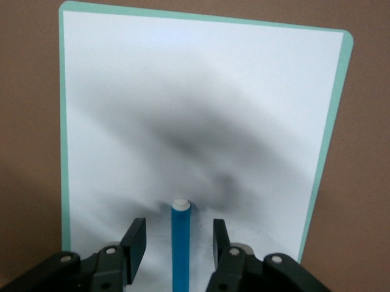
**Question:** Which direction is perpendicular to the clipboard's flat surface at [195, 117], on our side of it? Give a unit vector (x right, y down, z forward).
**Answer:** x=-0.06, y=0.20, z=-0.98

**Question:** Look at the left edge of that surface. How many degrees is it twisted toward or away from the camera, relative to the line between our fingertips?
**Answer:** Away from the camera by 4°.

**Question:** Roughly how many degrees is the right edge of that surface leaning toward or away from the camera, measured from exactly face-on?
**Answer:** Toward the camera by 3°.

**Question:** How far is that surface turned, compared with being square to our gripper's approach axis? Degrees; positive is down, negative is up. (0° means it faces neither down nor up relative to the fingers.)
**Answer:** 5

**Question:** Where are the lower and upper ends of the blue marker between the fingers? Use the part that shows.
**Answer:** [180, 291] and [180, 199]

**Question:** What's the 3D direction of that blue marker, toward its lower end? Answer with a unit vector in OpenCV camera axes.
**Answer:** x=-0.01, y=0.98, z=0.20

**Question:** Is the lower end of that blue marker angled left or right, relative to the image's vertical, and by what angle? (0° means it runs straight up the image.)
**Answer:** 0°.

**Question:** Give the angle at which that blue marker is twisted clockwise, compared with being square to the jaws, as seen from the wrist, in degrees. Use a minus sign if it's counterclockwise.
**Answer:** 2

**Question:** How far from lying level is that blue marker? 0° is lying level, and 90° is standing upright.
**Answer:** 0°.

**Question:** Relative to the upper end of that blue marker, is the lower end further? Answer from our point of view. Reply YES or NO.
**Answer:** YES

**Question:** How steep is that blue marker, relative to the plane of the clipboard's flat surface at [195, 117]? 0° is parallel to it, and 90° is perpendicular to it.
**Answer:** 0°.

